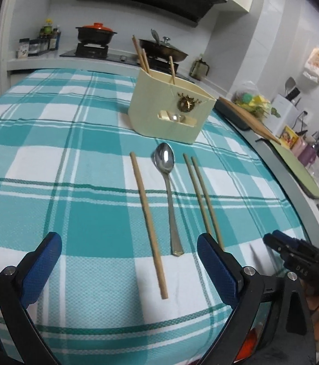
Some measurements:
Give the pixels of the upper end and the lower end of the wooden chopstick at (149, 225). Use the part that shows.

(132, 151) and (165, 298)

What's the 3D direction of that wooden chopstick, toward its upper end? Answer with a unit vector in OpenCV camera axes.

x=-0.25, y=-0.73, z=0.63

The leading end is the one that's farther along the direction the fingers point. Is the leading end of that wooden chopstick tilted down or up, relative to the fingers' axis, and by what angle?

33 degrees up

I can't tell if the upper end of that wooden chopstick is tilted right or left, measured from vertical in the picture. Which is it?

Left

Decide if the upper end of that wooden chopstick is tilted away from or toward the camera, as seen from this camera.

Away

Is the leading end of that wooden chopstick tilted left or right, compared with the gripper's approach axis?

Left

